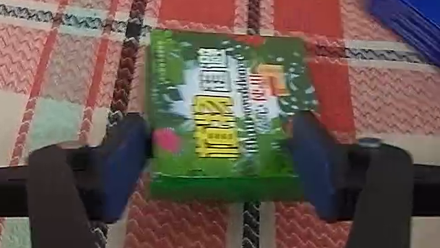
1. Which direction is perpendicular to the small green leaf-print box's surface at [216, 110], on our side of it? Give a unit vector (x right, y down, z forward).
[0.16, -0.52, -0.84]
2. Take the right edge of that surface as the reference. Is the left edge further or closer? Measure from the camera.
Closer.
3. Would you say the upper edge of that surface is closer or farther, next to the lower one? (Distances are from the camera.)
Farther.
